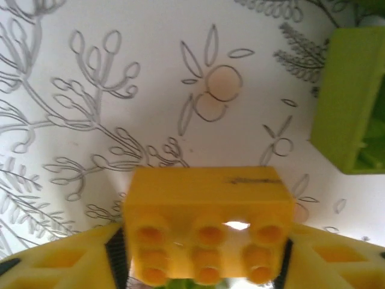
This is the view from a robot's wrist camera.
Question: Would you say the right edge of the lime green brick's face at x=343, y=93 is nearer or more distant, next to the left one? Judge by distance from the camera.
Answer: nearer

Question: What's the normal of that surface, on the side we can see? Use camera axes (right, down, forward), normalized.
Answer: x=-1.00, y=-0.02, z=0.03

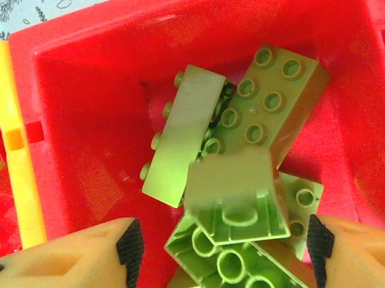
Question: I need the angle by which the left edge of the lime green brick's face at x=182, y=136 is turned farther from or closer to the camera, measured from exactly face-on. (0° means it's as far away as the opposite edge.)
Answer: farther from the camera by 19°

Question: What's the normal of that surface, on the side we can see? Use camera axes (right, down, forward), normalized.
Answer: x=-0.29, y=0.08, z=-0.95

